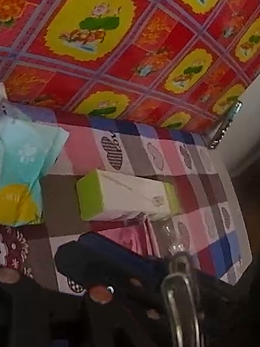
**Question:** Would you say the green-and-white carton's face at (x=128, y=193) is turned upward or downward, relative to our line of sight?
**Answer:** Up

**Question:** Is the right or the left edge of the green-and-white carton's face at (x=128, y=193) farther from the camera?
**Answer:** Right

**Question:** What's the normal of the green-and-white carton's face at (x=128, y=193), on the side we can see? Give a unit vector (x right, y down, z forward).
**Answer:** [0.75, -0.40, -0.52]

